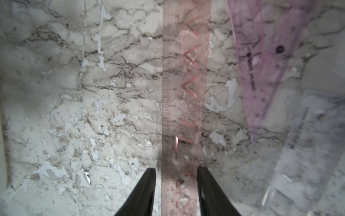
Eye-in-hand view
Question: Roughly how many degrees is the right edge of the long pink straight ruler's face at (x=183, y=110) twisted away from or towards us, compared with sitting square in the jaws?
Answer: towards us by 12°

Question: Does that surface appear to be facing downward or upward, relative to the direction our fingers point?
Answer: upward

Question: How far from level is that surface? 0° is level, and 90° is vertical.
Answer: 0°

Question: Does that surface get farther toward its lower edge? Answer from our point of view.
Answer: yes

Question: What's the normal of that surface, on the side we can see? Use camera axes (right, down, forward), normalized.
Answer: [-0.22, 0.18, -0.96]

